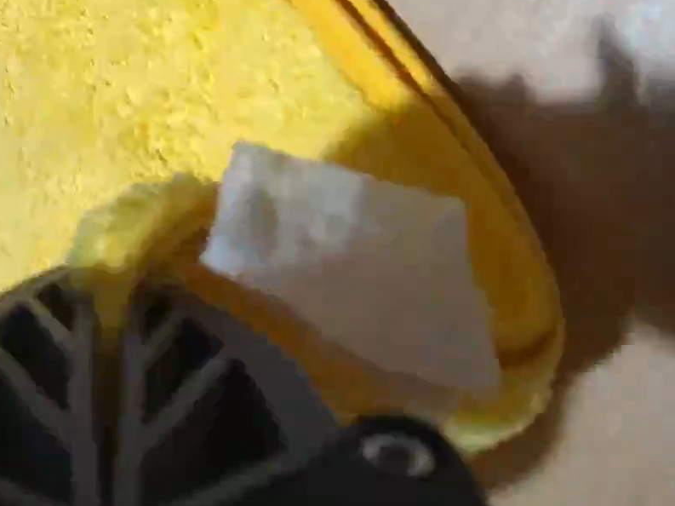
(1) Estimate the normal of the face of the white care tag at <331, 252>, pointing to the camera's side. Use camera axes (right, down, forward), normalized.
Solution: (0.18, -0.30, -0.94)
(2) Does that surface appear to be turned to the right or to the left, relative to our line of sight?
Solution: to the right
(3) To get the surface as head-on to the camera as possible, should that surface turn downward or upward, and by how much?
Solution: turn it downward by 18 degrees
